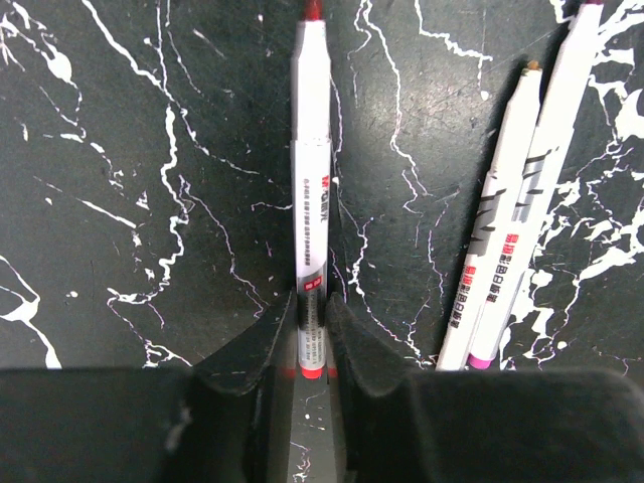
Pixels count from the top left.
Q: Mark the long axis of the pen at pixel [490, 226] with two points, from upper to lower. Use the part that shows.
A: [538, 62] and [447, 373]
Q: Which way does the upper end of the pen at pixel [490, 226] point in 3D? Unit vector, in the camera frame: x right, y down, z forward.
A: (0.03, -0.85, -0.53)
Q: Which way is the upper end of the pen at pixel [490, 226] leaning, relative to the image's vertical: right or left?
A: Right.
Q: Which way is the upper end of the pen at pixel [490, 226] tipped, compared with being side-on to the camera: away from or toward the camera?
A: Toward the camera.
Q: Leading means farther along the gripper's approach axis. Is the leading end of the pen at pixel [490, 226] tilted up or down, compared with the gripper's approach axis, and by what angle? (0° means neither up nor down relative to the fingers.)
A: Up by 73 deg.
